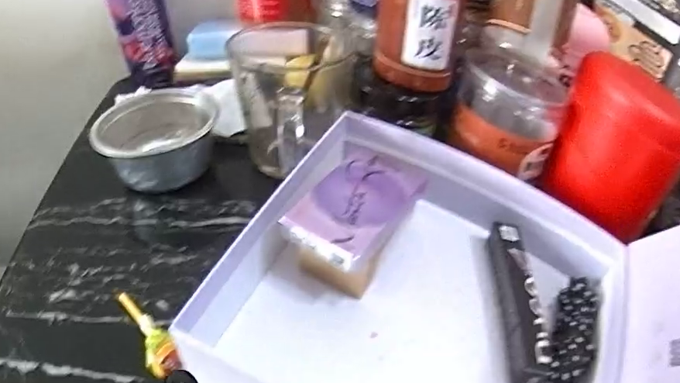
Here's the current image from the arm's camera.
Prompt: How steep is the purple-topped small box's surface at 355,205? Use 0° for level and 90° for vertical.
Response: 1°

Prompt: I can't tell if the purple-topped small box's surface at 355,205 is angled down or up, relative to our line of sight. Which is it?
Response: up

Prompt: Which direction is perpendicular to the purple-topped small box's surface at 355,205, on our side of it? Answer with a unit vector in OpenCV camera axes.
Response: (0.06, -0.75, -0.66)

